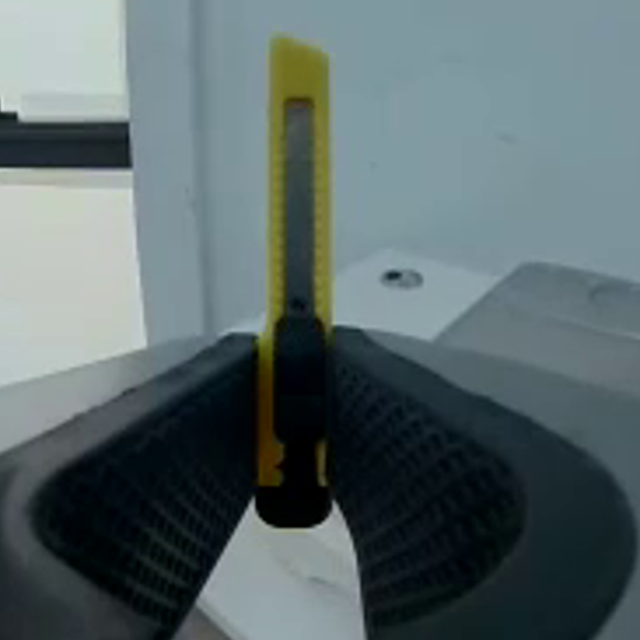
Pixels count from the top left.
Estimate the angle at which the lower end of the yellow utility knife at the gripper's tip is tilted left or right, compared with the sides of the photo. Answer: left by 1°
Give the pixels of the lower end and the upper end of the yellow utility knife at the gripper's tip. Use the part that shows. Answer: column 293, row 526 and column 301, row 37
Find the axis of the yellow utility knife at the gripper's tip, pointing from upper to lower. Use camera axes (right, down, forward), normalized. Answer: x=-0.01, y=0.99, z=0.14
